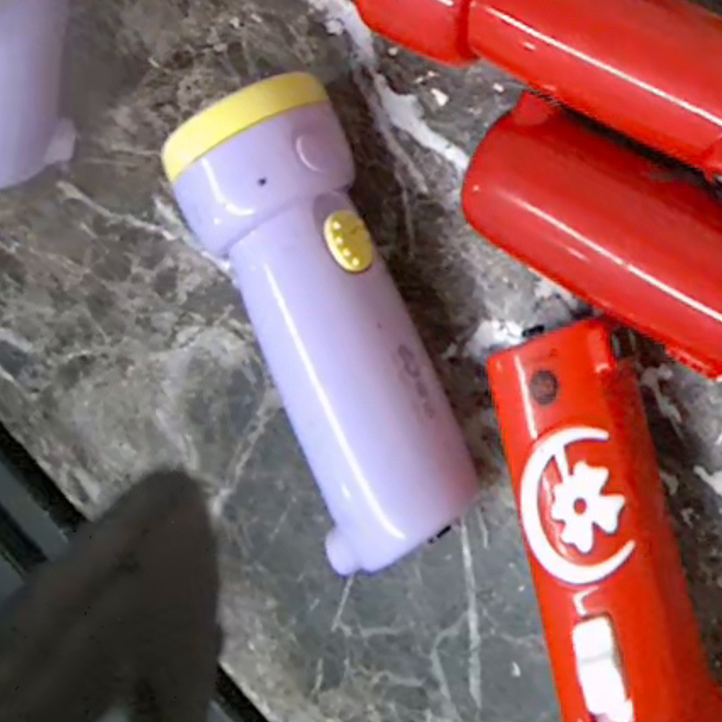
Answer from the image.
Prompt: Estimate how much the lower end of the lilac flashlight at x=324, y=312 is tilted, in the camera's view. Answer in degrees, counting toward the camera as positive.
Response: 2

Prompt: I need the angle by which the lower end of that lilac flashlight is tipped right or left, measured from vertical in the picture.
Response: right by 23°

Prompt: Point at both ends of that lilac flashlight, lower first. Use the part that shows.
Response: x=421, y=545 and x=233, y=93

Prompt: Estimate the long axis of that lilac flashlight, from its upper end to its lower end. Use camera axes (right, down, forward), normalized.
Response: (0.45, 0.89, 0.01)

